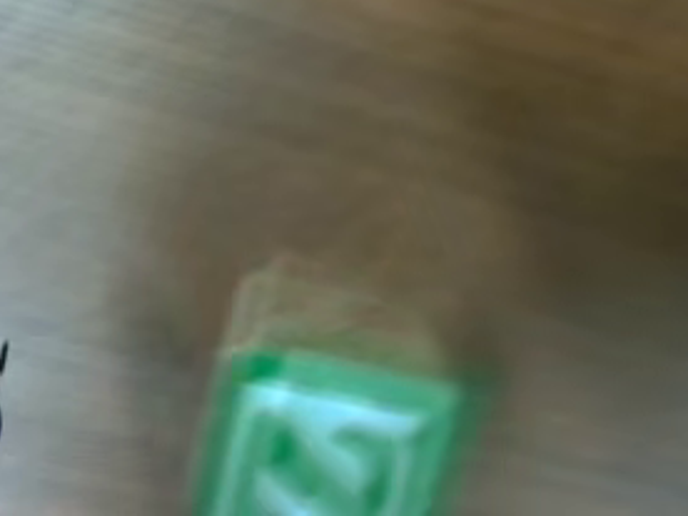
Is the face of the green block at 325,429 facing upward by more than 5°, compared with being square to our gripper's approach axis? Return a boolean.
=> True
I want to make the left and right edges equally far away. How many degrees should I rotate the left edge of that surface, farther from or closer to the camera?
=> 0°.
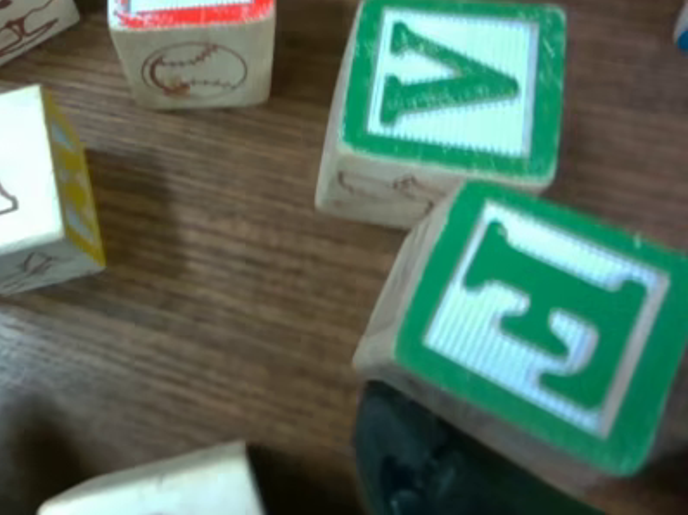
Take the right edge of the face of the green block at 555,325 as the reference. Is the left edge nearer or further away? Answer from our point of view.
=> Nearer.
